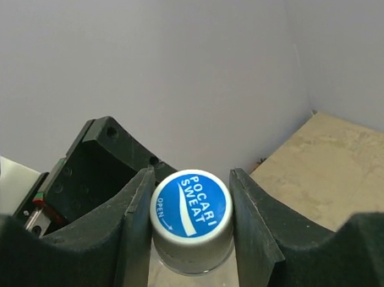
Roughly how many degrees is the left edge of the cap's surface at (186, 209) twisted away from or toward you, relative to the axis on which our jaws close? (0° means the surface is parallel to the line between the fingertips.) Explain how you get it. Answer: Normal (right, down, forward): (-0.13, -0.61, -0.78)
Line between the fingertips: (1.00, 0.00, 0.00)
Result: 7° away from me
